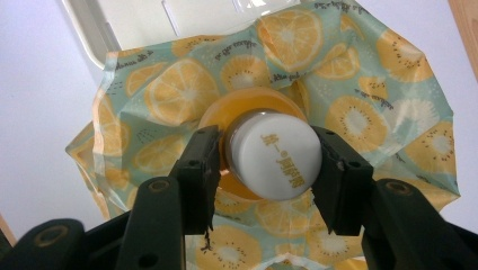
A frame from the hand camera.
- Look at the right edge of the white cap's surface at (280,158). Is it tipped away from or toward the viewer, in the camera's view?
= away from the viewer
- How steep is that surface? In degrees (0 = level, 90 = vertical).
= 5 deg
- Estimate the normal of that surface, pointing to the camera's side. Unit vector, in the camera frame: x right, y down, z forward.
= [0.10, -0.03, -0.99]
